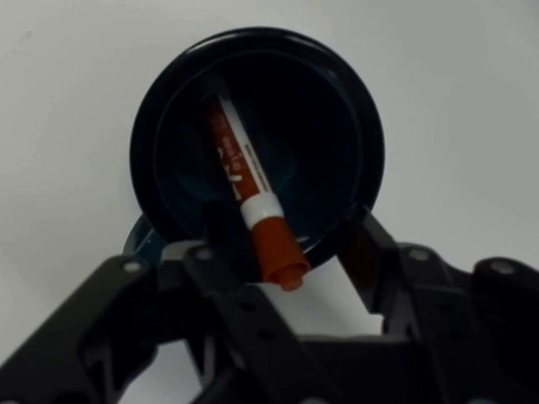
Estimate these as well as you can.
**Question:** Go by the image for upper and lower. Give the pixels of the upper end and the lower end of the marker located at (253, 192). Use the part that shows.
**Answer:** (212, 98) and (295, 289)

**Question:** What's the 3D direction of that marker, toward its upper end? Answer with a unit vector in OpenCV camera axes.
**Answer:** [-0.36, -0.80, 0.48]

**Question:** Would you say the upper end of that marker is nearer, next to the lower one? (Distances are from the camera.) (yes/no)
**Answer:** No

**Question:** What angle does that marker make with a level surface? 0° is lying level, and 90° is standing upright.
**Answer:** 47 degrees

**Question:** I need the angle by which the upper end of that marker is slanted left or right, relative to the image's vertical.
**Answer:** 23 degrees left

